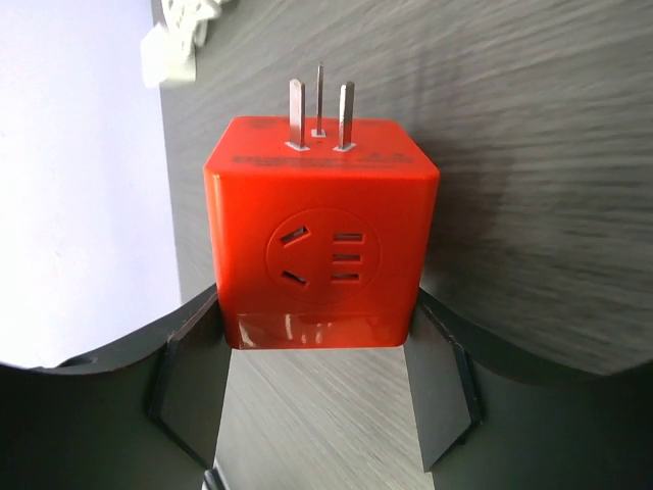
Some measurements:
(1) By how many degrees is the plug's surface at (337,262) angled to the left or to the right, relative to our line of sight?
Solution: right by 6 deg
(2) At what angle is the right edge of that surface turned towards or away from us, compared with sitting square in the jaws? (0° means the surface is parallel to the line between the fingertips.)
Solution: away by 4 deg
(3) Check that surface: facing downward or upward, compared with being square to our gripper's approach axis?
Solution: up
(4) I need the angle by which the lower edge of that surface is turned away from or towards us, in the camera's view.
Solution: away by 34 deg
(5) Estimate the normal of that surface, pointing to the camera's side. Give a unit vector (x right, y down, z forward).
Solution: [0.06, 0.52, -0.85]
